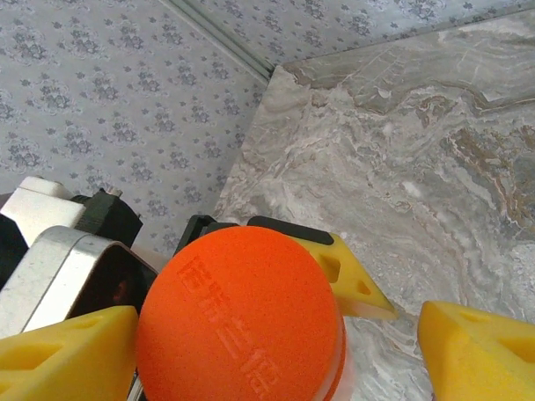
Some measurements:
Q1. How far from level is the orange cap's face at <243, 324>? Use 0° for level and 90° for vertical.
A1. 37°.

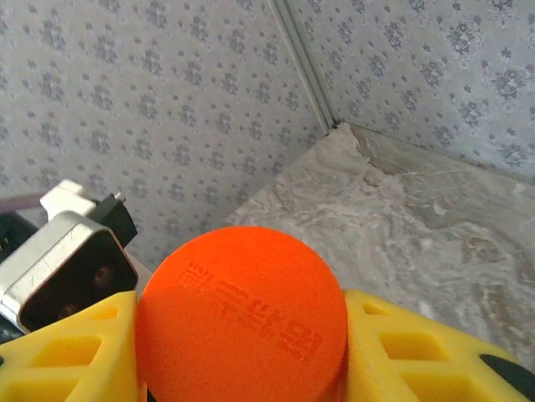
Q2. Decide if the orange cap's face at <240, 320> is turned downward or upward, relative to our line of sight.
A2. Up.

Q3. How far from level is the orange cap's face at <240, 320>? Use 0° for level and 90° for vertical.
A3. 26°.

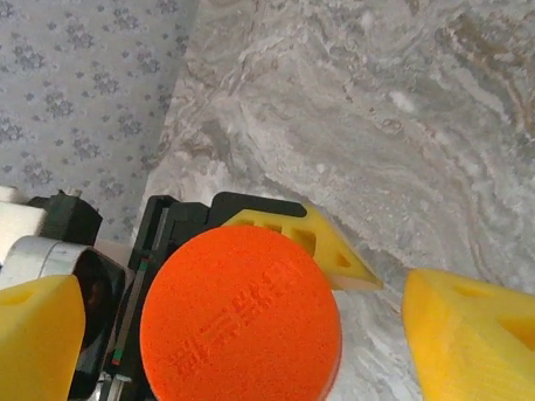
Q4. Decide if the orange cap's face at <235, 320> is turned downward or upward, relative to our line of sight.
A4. Up.

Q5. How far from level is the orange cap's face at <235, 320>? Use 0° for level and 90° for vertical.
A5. 40°.

